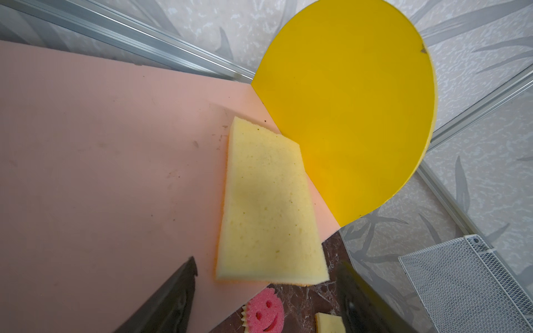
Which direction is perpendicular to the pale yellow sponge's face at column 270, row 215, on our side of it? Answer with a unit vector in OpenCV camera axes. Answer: (0.45, -0.56, -0.69)
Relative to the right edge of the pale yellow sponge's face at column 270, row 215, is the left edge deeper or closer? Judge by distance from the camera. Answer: Closer
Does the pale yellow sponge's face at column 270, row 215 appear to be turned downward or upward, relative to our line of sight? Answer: Up
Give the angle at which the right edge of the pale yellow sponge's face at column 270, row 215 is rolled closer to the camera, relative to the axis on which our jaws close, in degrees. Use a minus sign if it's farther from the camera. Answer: -26
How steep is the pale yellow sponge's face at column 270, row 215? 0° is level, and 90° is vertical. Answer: 2 deg
